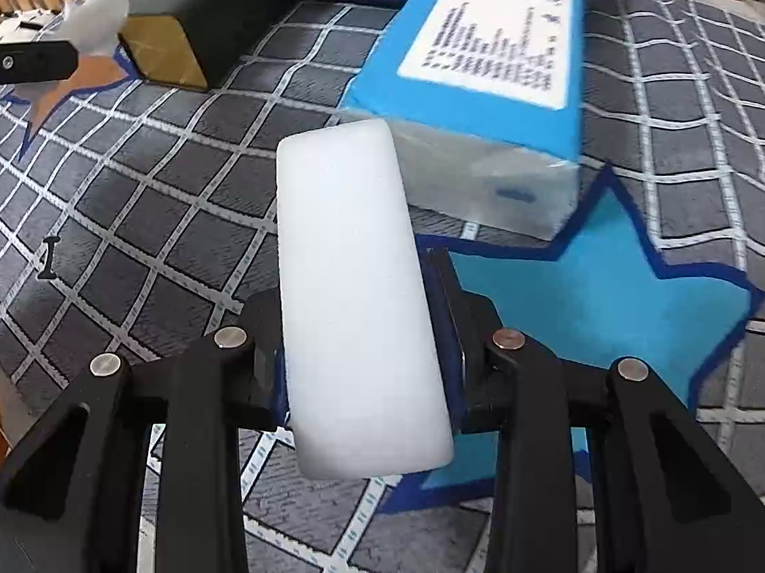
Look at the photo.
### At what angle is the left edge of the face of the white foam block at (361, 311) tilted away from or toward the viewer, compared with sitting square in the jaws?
6 deg away from the viewer

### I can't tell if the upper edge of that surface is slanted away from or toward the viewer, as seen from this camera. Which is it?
away from the viewer

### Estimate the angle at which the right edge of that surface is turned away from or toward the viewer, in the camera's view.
7 deg toward the viewer

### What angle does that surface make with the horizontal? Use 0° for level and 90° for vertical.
8 deg

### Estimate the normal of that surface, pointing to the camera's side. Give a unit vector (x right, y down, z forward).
[-0.07, -0.26, -0.96]

